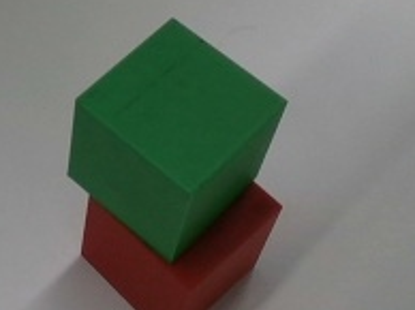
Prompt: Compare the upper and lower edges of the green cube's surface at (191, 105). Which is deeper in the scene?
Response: The upper edge.

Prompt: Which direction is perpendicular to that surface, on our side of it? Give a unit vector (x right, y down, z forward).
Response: [0.14, -0.38, -0.92]

